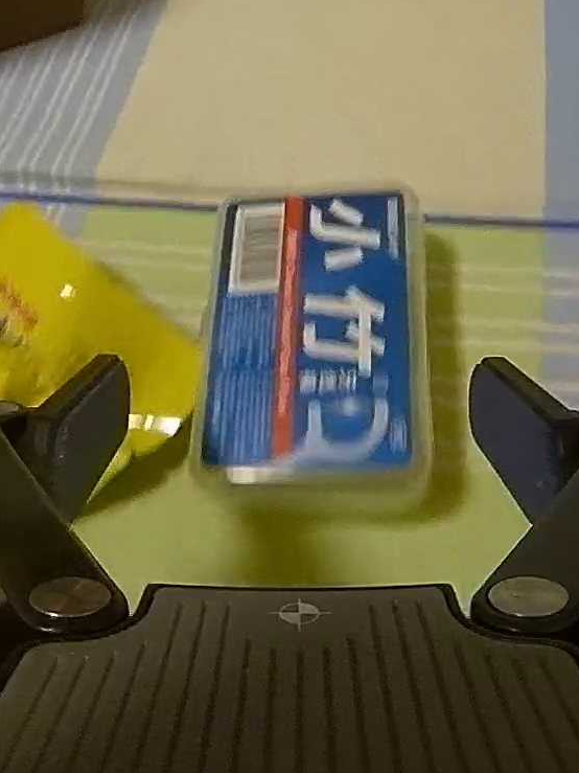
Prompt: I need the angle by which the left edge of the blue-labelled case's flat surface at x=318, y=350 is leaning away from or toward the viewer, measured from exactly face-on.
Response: away from the viewer by 9 degrees

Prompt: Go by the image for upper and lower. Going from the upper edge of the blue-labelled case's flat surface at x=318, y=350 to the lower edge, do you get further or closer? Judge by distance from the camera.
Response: closer

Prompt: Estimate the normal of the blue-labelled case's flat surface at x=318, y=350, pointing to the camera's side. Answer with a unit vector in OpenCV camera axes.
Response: (-0.17, -0.35, -0.92)

